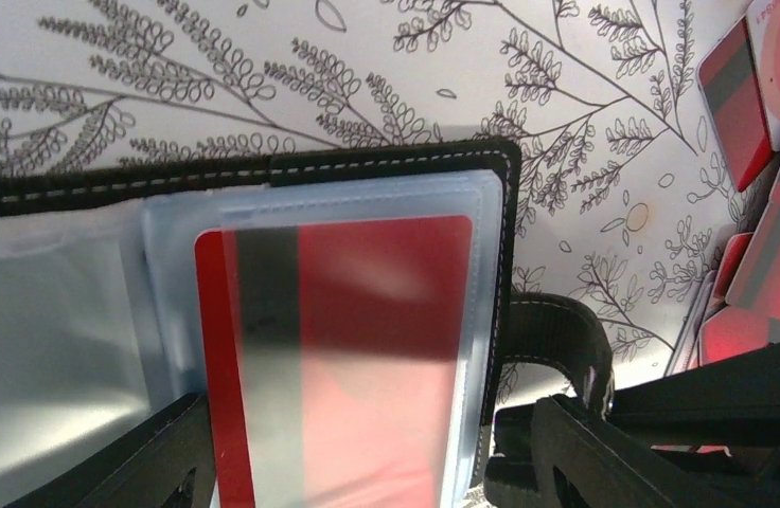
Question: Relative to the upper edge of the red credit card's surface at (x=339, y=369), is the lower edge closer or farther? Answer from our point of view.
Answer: Farther

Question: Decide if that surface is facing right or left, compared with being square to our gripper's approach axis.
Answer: Right

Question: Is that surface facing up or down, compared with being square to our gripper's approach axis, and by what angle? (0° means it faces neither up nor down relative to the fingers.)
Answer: 5° up

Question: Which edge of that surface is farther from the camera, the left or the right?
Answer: Right

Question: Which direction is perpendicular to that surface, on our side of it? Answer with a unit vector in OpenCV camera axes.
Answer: x=0.41, y=0.32, z=-0.85

